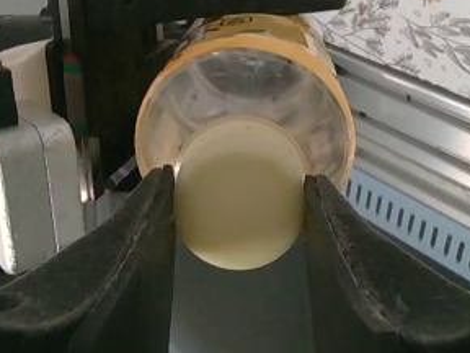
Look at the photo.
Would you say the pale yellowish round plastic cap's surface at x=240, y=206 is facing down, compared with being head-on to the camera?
yes
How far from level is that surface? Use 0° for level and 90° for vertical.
52°
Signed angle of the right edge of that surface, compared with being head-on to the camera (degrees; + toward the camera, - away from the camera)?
-3
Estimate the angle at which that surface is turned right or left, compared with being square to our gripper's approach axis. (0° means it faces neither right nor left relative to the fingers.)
right by 5°
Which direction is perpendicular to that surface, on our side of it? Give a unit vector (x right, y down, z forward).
x=0.04, y=0.37, z=-0.93
